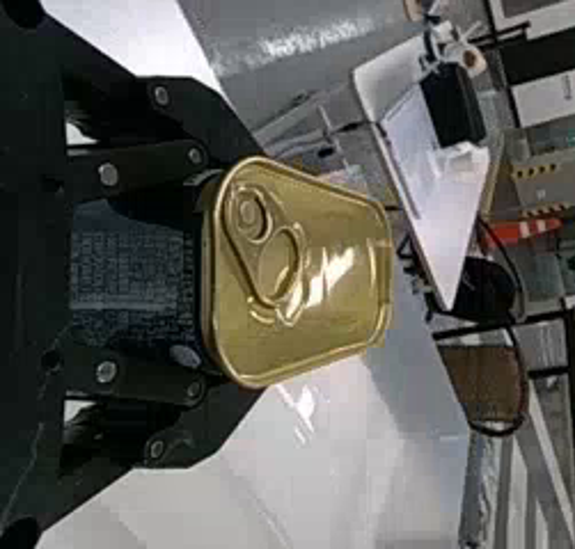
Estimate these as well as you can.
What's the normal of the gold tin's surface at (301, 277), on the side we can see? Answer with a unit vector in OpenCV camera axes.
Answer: [0.68, -0.05, -0.73]
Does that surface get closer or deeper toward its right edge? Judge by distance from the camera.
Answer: deeper
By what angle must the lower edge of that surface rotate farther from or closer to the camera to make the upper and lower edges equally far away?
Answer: turn it 4 degrees farther from the camera
